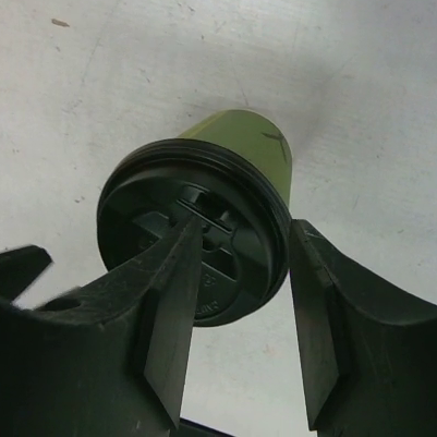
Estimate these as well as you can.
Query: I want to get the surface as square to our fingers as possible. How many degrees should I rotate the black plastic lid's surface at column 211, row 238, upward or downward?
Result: turn it down by 26°
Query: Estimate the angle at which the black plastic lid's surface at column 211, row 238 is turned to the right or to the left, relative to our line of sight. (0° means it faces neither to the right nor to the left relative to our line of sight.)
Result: left by 21°
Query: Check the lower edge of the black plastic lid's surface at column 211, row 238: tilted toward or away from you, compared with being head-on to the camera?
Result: away
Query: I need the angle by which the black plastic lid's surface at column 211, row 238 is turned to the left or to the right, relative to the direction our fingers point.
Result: left by 15°
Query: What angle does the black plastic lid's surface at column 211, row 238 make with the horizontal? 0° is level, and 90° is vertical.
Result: 2°
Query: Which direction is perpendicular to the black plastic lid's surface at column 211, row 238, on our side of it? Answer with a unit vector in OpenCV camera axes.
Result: [-0.29, 0.47, -0.83]
